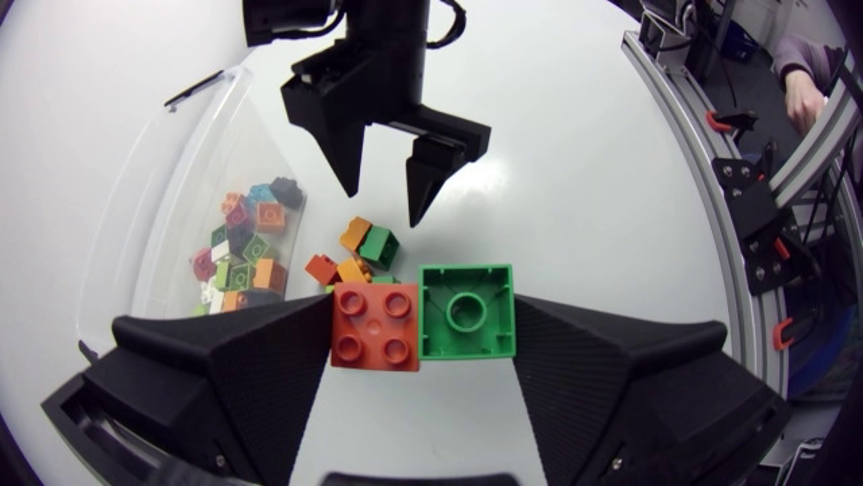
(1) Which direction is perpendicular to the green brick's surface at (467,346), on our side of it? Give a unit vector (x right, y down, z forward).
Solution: [-0.01, -0.26, -0.97]
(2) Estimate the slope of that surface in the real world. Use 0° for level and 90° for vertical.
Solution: 12°
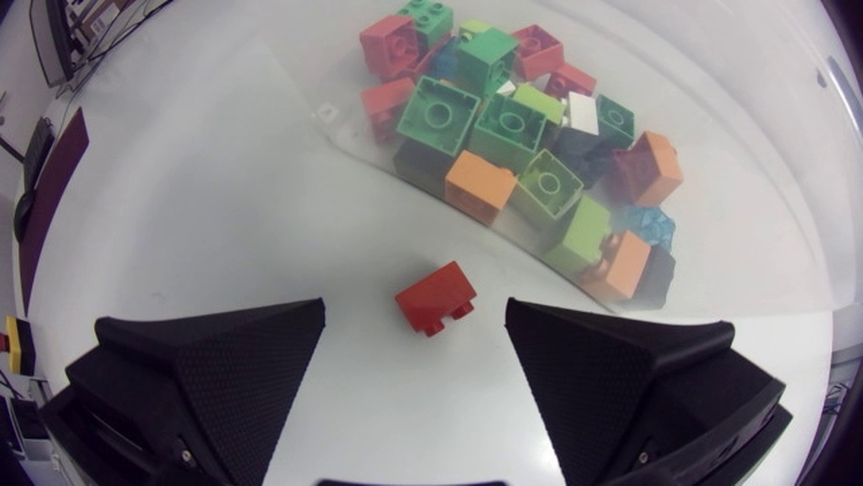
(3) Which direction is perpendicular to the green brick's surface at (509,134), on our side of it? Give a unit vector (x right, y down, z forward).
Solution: [-0.53, 0.83, -0.16]
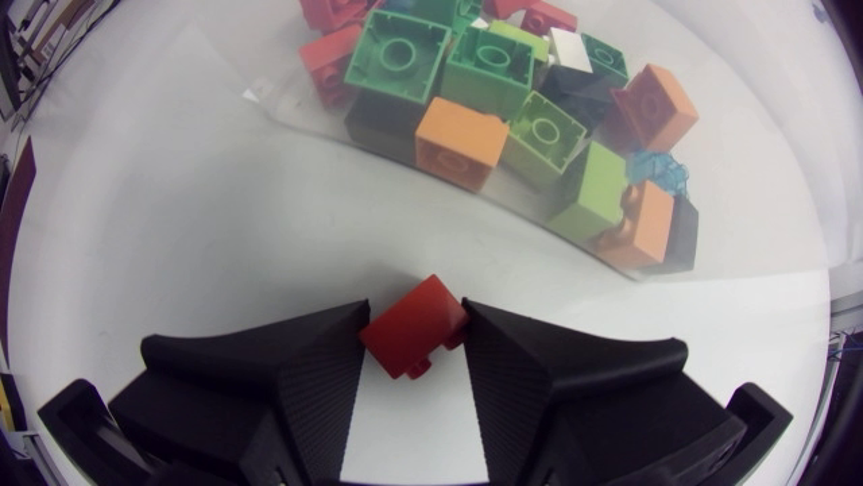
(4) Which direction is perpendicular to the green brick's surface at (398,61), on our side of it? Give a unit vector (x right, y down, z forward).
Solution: [-0.42, 0.90, -0.15]
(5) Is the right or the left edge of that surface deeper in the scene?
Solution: Left
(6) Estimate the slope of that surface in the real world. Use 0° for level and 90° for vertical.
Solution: 86°
